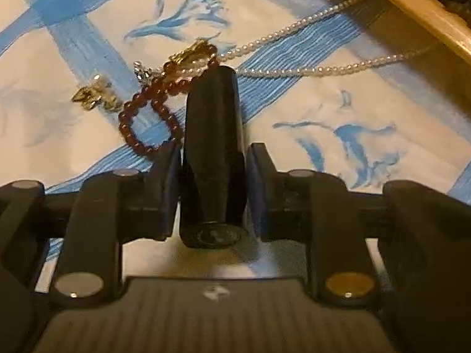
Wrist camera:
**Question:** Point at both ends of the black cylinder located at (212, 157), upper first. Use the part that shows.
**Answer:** (215, 65) and (210, 248)

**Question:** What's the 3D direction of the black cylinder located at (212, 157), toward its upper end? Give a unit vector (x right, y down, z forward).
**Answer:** x=-0.02, y=-0.77, z=0.64

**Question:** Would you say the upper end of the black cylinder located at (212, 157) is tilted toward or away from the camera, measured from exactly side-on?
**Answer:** Away from the camera

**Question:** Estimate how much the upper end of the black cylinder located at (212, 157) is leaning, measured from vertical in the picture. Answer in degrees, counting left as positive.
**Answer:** -2

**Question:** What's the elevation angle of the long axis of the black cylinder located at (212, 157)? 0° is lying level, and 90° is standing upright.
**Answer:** 12°

